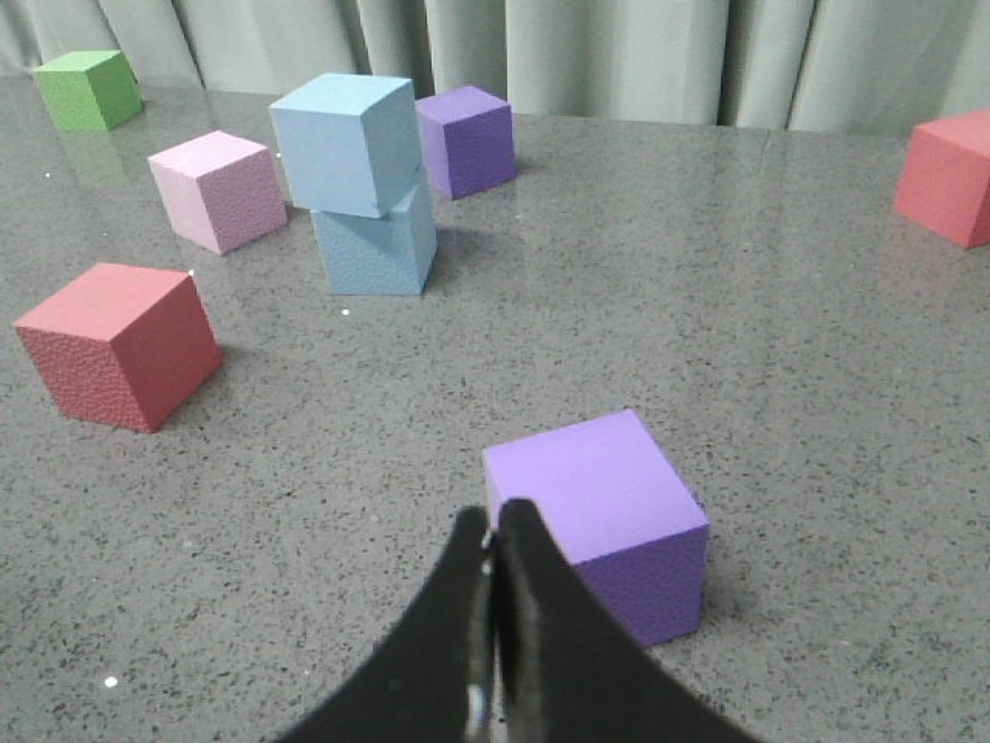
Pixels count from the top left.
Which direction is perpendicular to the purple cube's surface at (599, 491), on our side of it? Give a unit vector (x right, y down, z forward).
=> (-0.07, -0.77, -0.63)
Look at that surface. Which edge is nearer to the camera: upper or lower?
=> Lower
